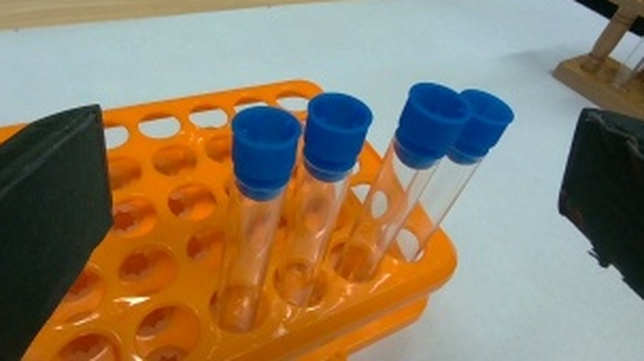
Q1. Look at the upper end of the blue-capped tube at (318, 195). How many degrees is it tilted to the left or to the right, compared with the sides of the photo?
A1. 16° to the right.

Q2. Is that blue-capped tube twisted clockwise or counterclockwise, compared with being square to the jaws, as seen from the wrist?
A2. Clockwise.

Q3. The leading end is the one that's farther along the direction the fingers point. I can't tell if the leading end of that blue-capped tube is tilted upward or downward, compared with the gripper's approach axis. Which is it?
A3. Downward.

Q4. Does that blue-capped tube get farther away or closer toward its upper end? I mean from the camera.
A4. Closer.

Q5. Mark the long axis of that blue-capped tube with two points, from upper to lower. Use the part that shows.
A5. (347, 95) and (288, 301)

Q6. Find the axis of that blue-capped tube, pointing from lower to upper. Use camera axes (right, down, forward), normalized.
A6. x=0.19, y=-0.65, z=-0.74

